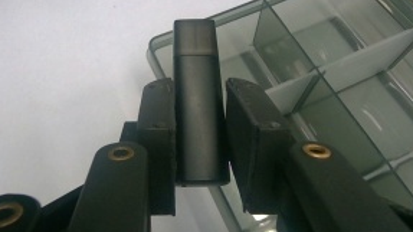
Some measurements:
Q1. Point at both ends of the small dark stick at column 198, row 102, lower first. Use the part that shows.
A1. column 202, row 185 and column 194, row 18

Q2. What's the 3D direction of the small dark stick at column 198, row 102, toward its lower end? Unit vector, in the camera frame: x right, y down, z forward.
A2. [0.06, 0.89, -0.46]

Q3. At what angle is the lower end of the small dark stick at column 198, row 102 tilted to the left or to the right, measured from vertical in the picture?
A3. Right by 3°

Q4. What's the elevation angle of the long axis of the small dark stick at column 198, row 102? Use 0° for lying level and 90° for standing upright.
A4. 3°

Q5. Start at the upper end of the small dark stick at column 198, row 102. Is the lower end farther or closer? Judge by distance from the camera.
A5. Closer

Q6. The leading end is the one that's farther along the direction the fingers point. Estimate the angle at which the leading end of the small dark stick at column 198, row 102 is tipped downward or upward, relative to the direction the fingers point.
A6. Up by 44°

